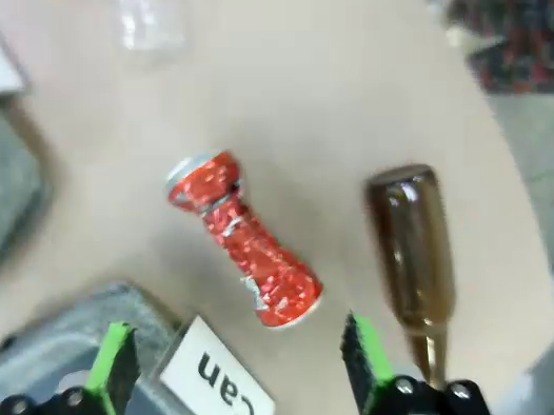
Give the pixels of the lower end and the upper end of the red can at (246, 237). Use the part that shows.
(302, 318) and (189, 157)
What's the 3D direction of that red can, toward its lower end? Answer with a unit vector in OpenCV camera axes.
[0.54, 0.81, 0.22]
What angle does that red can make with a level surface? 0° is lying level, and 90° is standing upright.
1°
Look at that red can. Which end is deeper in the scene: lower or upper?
Lower
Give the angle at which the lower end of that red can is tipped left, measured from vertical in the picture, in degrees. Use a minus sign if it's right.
-35
